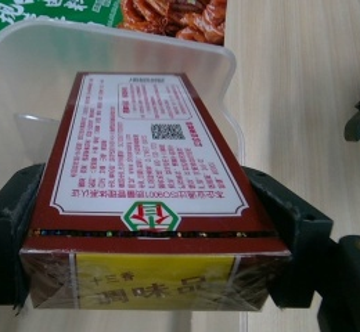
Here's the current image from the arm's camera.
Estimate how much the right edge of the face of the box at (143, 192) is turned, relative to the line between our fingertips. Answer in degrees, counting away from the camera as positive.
2
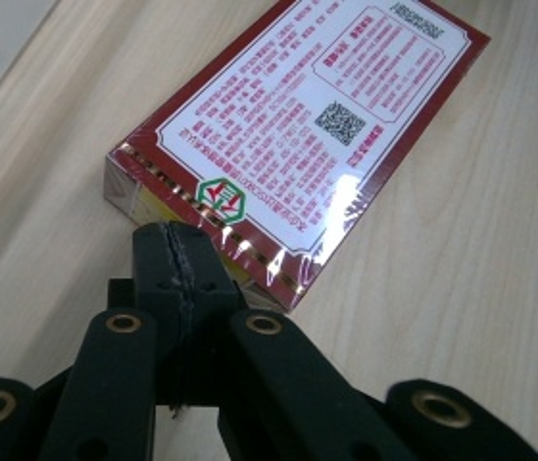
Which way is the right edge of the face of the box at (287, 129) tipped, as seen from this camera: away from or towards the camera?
away
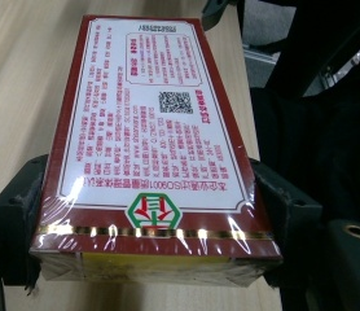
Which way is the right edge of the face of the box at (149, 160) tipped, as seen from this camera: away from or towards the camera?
away
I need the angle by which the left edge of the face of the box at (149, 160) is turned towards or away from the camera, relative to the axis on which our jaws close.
towards by 1 deg
